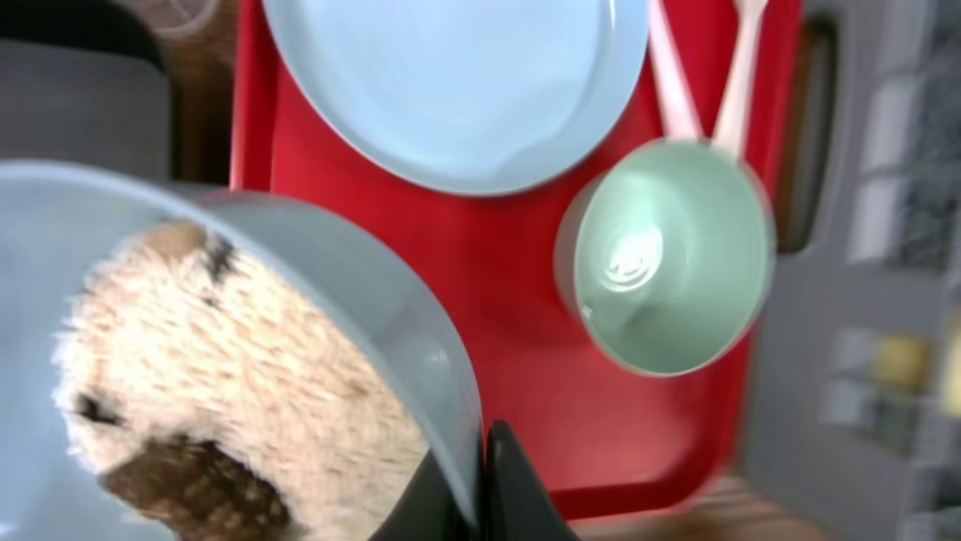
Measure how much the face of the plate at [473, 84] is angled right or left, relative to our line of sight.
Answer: 18 deg right.
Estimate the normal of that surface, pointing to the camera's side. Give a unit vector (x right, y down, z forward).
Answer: [0.31, 0.11, -0.94]
